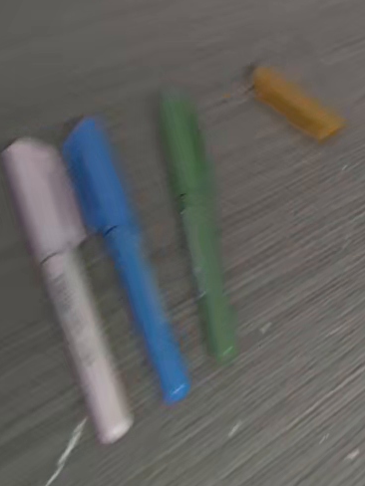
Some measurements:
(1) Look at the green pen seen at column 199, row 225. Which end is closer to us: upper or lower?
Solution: lower
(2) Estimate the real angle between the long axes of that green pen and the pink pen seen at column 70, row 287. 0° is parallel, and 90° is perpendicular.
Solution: 9°
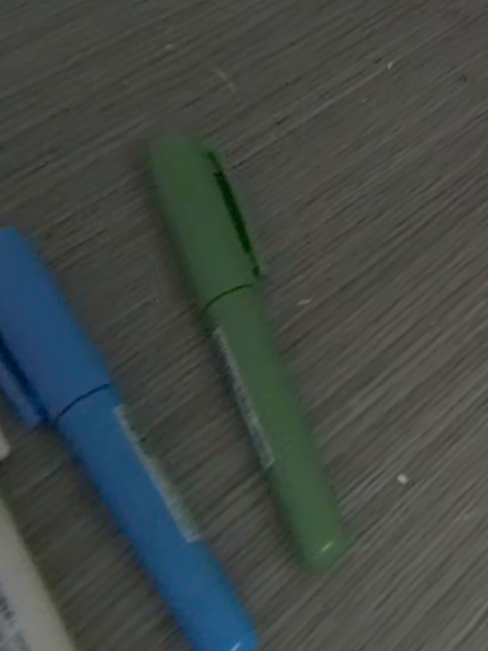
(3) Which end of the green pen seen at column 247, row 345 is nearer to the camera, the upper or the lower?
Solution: lower
